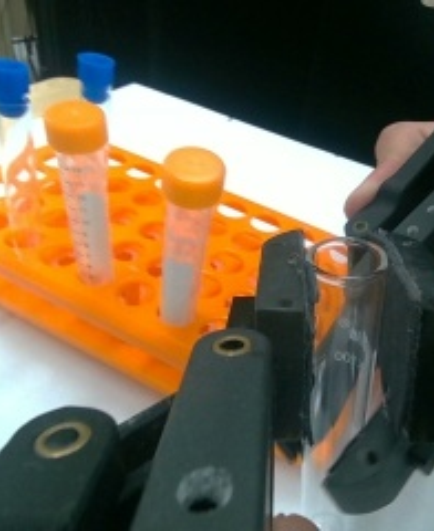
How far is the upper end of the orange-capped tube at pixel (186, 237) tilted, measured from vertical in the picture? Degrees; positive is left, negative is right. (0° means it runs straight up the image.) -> -7
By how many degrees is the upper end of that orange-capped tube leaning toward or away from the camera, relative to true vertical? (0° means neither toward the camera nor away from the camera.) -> 9 deg toward the camera
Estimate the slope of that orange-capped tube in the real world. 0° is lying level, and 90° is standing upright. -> 81 deg
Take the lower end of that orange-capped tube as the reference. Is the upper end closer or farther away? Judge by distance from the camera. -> closer
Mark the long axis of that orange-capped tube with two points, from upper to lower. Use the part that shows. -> (197, 147) and (176, 325)
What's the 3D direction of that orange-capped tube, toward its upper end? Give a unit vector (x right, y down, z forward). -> (0.13, -0.66, -0.75)
